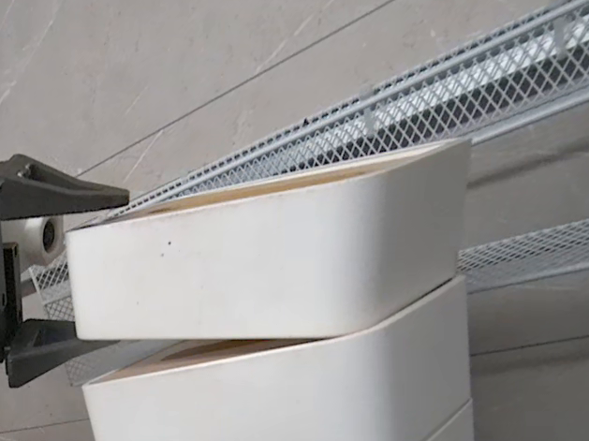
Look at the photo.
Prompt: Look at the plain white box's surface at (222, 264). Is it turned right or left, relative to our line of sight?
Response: Left

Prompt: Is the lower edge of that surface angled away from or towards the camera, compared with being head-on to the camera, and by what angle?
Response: Away by 10 degrees

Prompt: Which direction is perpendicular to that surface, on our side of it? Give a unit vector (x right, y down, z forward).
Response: [-0.41, 0.11, -0.91]

